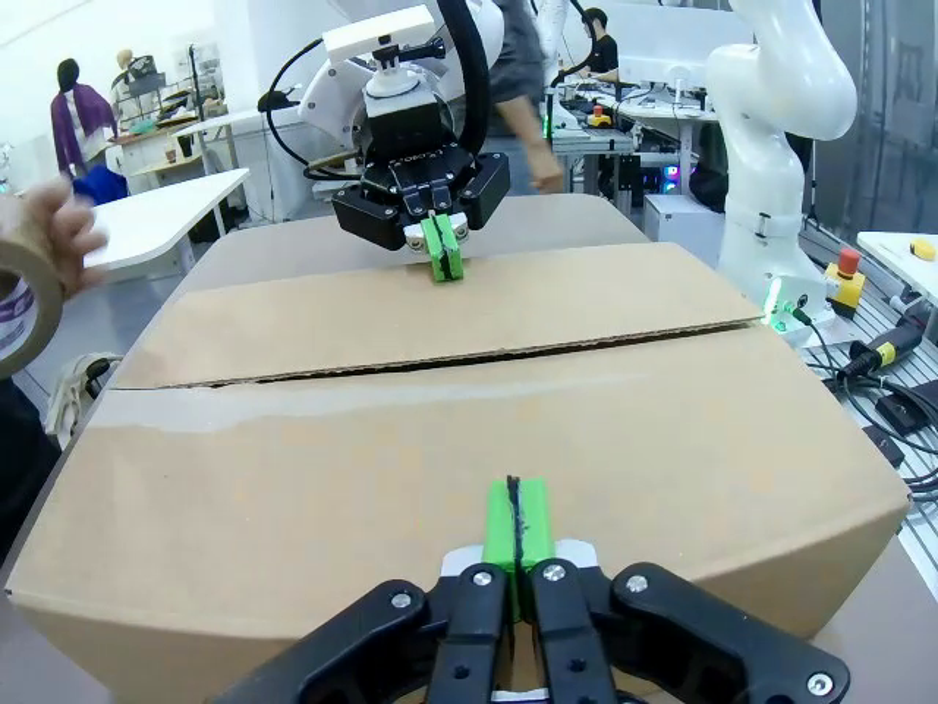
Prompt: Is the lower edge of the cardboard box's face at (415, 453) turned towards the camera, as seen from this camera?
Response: yes

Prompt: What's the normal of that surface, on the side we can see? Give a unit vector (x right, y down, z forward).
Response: [-0.06, -0.84, -0.55]

